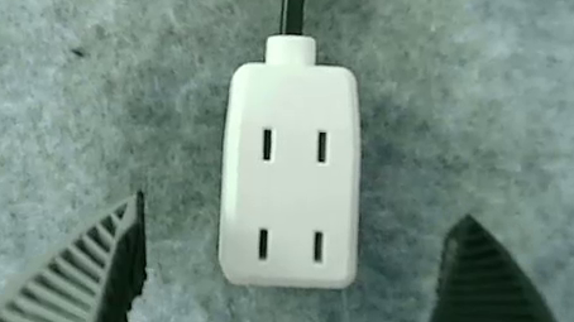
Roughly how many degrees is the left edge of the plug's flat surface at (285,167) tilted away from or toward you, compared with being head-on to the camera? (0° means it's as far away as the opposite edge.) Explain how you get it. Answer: Normal (right, down, forward): x=0.05, y=-0.10, z=-0.99
Result: 3° toward.
